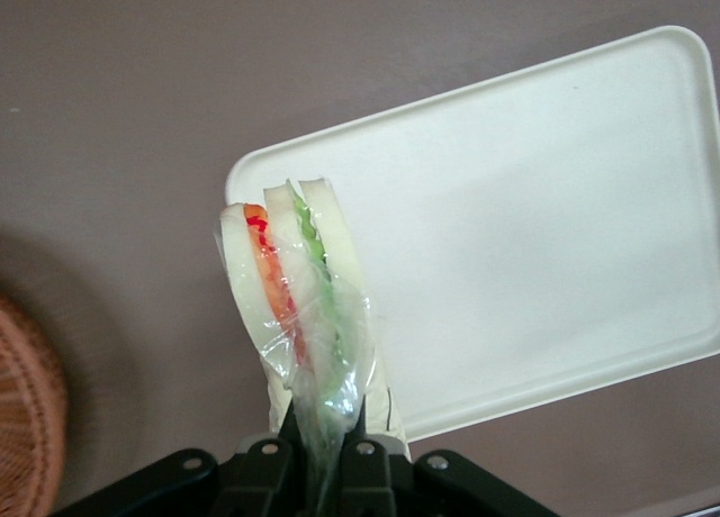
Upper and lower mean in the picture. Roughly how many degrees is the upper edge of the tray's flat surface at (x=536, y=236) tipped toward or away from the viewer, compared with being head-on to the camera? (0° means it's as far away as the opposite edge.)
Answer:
6° toward the viewer
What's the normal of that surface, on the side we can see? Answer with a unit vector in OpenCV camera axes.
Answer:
x=0.01, y=0.13, z=-0.99
